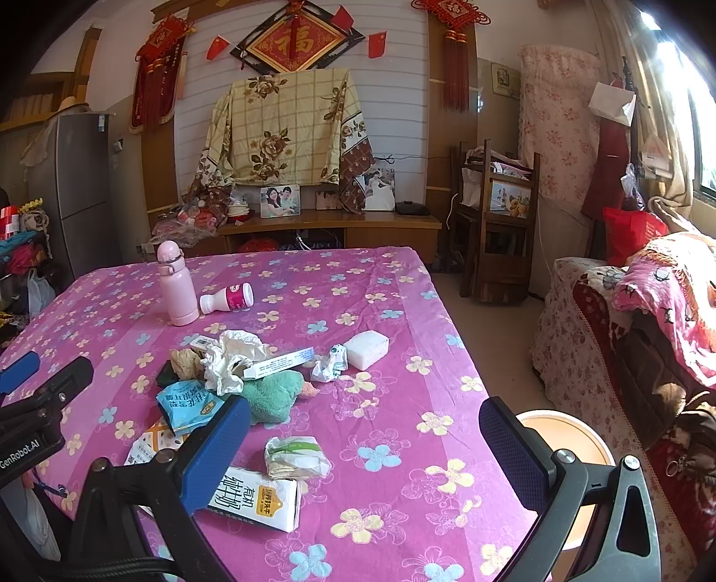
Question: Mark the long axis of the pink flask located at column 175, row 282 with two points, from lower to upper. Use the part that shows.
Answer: column 187, row 324 and column 166, row 240

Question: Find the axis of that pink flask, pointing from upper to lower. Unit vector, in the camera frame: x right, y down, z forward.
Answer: (0.04, 0.93, 0.37)

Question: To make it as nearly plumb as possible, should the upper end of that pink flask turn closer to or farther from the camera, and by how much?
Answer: Turn it 5° closer to the camera.

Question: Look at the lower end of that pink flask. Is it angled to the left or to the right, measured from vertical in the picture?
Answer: To the right.

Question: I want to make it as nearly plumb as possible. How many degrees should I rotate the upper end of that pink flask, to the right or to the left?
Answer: Turn it 1° to the left.

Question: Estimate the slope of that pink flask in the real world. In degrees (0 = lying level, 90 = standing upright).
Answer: 85°.

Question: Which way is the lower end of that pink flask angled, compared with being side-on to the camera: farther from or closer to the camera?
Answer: Farther from the camera.

